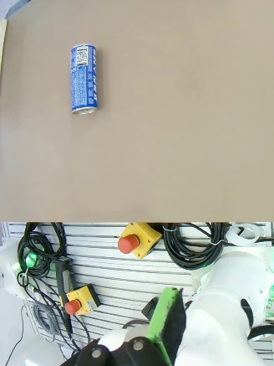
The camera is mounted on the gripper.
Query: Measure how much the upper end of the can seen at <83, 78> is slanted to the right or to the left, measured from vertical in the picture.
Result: 1° right
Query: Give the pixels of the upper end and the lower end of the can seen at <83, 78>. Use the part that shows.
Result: <84, 44> and <83, 113>
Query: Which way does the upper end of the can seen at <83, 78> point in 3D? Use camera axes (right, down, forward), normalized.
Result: x=-0.12, y=-0.99, z=-0.10
